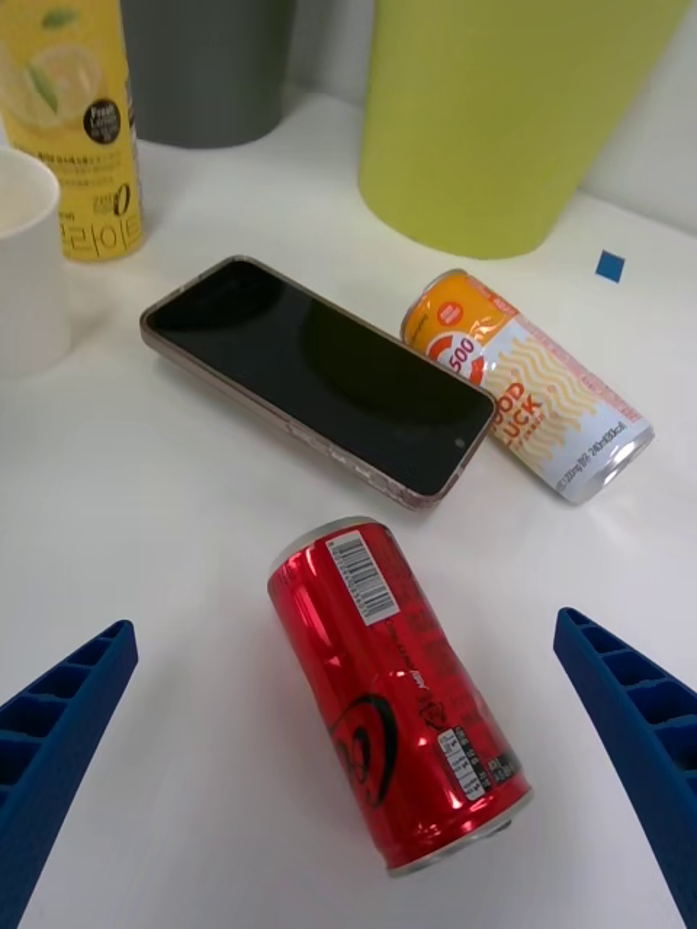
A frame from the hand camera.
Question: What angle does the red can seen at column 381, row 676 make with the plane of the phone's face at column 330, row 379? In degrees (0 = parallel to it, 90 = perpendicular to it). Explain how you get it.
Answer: Ends: upper column 314, row 530; lower column 462, row 852
Axis, lower to upper (right, down, forward): x=-0.41, y=-0.79, z=0.46
Other normal: x=0.18, y=-0.58, z=-0.80
Result: 1°

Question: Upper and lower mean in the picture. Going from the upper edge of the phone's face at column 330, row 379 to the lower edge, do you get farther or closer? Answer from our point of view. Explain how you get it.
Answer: Normal (right, down, forward): x=0.18, y=-0.58, z=-0.80
Result: closer

